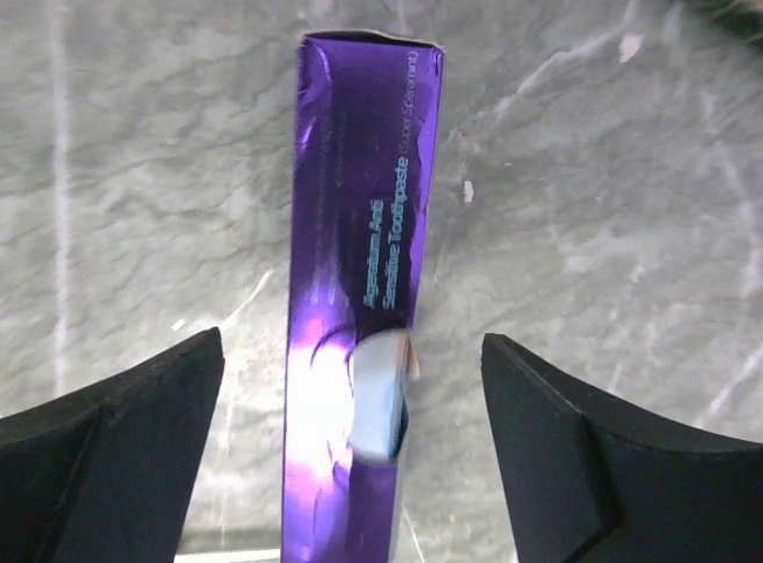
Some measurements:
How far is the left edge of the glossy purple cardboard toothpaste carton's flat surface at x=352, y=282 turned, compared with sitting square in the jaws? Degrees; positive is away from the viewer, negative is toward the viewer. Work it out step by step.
Normal (right, down, forward): x=0.02, y=0.28, z=-0.96
Line between the fingertips: x=1.00, y=0.00, z=0.01
Result: -1
